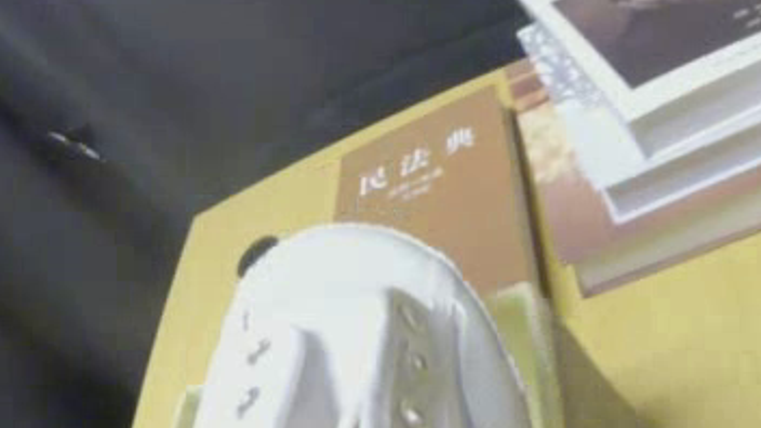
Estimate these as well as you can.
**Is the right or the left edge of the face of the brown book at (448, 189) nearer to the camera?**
Right.

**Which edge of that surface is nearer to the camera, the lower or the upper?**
Lower.

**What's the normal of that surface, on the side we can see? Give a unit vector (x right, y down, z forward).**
[-0.56, -0.62, -0.55]

